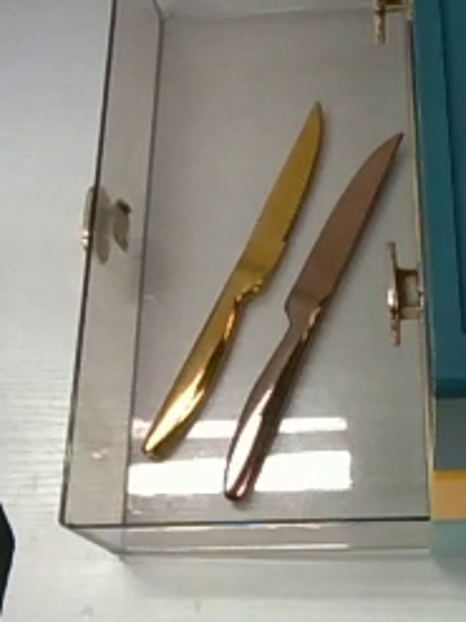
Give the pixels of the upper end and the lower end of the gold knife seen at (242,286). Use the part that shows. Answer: (330,110) and (156,458)
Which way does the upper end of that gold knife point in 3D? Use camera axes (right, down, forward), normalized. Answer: x=0.43, y=-0.85, z=0.30
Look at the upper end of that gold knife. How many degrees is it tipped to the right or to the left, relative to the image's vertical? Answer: to the right by 27 degrees
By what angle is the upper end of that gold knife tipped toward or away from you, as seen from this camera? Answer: away from me by 19 degrees
